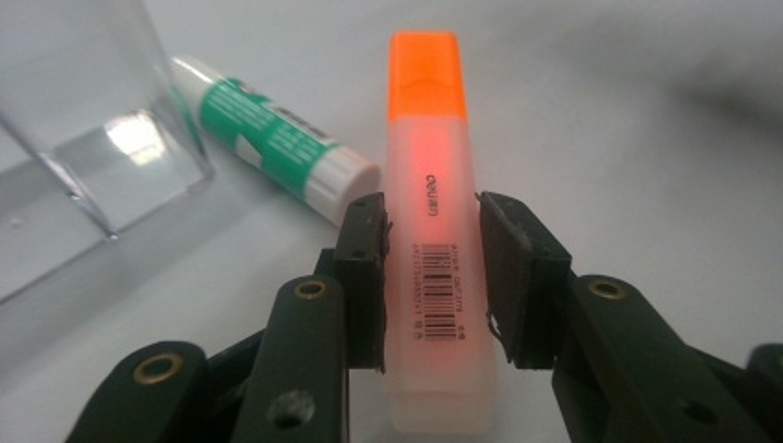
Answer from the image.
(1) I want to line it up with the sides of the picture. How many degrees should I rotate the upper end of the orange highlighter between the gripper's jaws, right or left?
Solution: Turn it 3 degrees right
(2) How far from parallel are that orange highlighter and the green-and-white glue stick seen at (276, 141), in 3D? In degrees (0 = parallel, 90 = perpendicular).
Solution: 51 degrees
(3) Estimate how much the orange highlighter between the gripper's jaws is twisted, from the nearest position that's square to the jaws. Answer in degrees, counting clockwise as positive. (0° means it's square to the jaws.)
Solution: -1
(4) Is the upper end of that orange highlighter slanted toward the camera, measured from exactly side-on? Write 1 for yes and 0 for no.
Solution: 0
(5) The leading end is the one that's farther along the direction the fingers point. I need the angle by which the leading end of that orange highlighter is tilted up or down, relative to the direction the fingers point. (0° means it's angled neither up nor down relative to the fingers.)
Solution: 47 degrees up
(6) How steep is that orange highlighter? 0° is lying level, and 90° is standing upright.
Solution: 10 degrees
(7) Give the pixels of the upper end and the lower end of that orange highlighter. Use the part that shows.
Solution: (421, 30) and (445, 432)
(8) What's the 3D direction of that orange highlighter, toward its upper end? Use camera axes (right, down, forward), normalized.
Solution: x=-0.01, y=-0.90, z=0.44
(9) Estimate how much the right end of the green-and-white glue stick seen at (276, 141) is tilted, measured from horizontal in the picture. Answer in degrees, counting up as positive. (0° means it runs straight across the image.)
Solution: -35
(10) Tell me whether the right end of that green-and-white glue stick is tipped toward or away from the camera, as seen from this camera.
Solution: Toward the camera
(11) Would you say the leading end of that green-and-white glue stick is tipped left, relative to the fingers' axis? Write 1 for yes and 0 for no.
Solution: 1
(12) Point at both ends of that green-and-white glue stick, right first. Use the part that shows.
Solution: (365, 203) and (169, 67)
